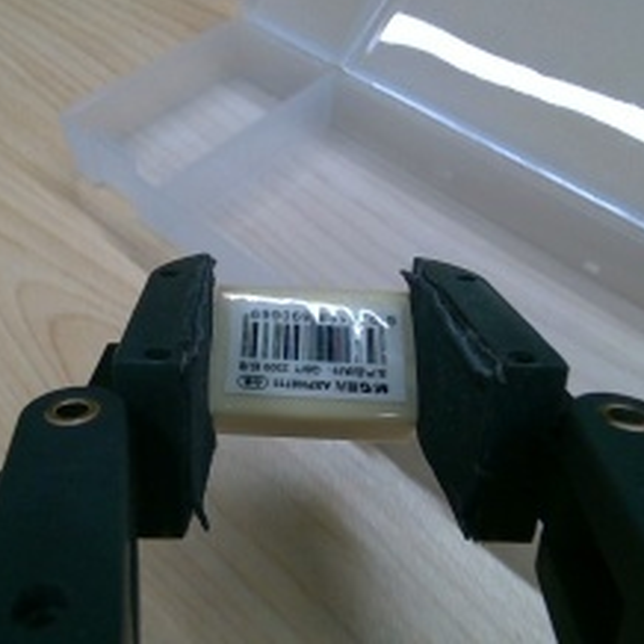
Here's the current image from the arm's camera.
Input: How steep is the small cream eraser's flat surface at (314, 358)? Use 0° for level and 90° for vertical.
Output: 14°
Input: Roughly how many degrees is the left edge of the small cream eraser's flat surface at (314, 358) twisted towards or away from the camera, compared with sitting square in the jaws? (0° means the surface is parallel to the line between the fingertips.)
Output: towards the camera by 1°
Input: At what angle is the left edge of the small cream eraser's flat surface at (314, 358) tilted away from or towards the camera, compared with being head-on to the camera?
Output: towards the camera by 6°
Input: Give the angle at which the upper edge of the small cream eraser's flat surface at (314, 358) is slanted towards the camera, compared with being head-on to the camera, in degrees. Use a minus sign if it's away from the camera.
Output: -17
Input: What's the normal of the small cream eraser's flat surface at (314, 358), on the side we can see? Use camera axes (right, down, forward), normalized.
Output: [0.12, -0.34, -0.93]
